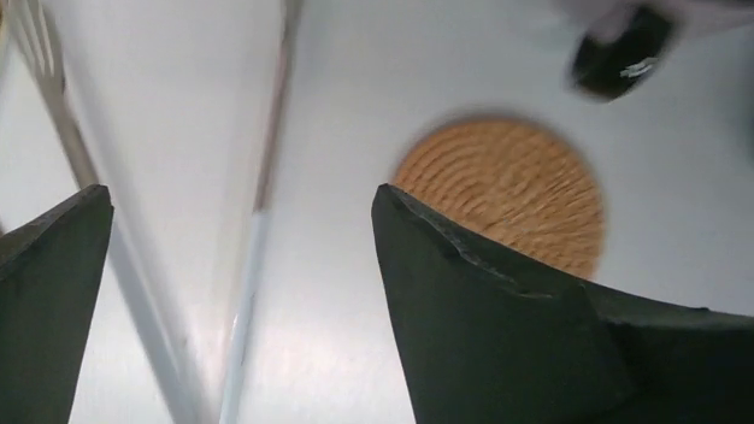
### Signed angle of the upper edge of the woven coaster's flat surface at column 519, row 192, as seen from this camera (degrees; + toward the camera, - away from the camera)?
5

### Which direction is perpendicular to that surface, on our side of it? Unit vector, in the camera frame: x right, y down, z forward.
[-0.03, 0.13, -0.99]

